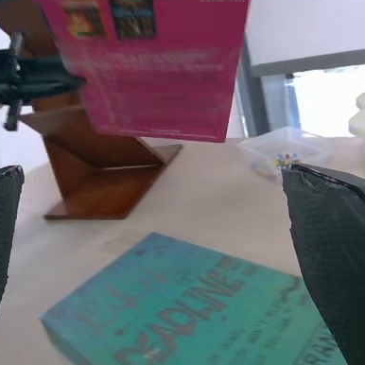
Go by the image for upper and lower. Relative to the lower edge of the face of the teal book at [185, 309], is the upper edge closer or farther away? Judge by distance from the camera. Farther away
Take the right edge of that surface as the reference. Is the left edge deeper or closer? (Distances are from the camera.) Deeper
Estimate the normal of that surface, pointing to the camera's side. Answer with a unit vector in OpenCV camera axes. x=-0.17, y=-0.88, z=-0.44
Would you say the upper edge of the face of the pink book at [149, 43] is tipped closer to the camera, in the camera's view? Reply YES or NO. YES
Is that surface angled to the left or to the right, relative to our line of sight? Left
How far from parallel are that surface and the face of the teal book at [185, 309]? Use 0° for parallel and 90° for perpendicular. 56°
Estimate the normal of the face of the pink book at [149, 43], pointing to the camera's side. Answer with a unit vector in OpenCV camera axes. x=-0.15, y=0.89, z=-0.44
